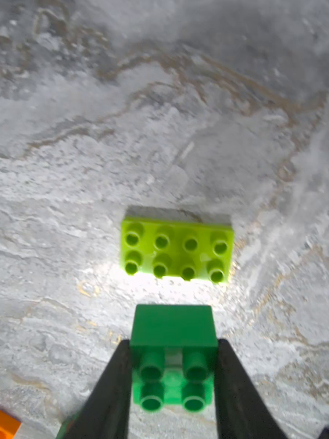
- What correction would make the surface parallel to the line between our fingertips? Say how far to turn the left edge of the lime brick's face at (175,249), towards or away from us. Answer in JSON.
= {"turn": "towards", "degrees": 1}
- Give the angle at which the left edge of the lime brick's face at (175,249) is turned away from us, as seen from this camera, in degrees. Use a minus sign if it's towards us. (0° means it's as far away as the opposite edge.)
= 2
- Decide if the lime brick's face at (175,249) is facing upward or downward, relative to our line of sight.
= Down.
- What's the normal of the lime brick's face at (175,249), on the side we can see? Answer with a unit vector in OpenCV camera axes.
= [-0.08, 0.19, -0.98]
